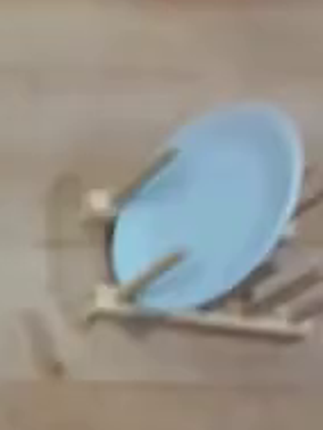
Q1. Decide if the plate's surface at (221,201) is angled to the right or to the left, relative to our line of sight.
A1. Left

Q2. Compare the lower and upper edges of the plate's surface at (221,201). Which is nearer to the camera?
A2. Lower

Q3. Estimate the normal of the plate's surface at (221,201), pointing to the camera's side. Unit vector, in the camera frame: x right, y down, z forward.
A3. [-0.73, -0.29, -0.61]

